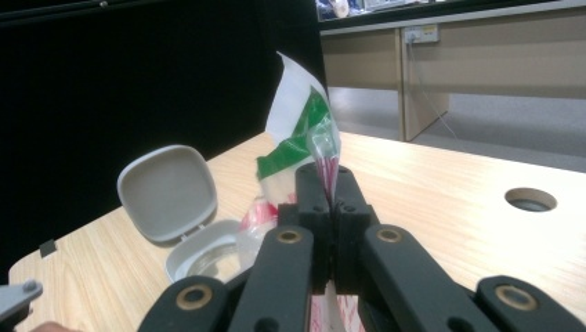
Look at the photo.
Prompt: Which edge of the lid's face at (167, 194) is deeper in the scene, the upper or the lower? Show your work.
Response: Normal (right, down, forward): (0.68, 0.21, -0.70)
Result: lower

